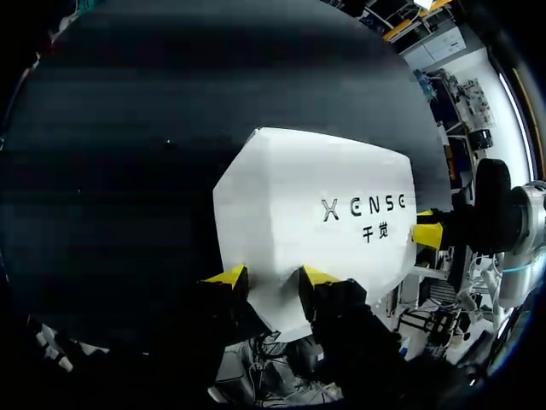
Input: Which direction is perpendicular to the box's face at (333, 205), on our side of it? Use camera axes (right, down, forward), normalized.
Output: x=0.34, y=-0.02, z=-0.94
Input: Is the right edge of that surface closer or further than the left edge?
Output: Further
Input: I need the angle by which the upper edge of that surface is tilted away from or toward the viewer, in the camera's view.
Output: Away from the viewer by 1 degree
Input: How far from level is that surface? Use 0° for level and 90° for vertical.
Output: 3 degrees
